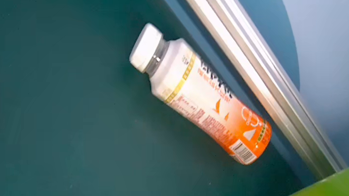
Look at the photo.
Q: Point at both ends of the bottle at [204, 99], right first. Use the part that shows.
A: [263, 152] and [137, 39]
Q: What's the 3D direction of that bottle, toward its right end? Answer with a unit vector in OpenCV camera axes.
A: x=0.80, y=0.56, z=0.24
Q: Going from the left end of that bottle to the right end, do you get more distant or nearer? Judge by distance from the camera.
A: more distant
